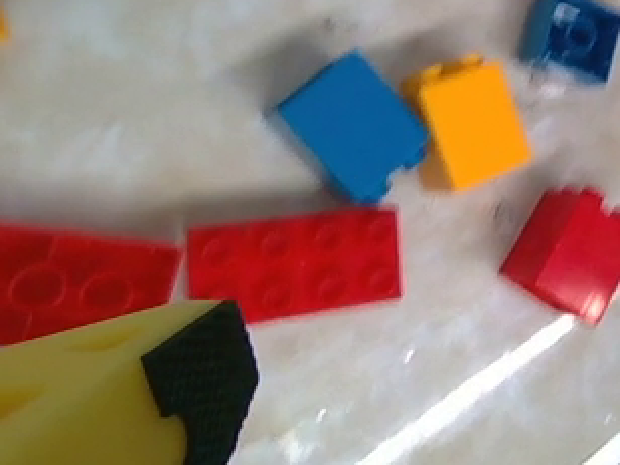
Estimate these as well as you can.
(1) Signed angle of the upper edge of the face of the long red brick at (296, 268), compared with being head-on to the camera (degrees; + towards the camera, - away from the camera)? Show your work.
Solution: Normal (right, down, forward): [0.19, 0.06, -0.98]
Result: 6
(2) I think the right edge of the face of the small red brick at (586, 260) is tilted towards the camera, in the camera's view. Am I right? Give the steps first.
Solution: Normal (right, down, forward): [0.19, 0.07, -0.98]
Result: No.
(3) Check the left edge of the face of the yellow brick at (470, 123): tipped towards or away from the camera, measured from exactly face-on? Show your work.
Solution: Normal (right, down, forward): [0.18, 0.09, -0.98]
Result: Towards.
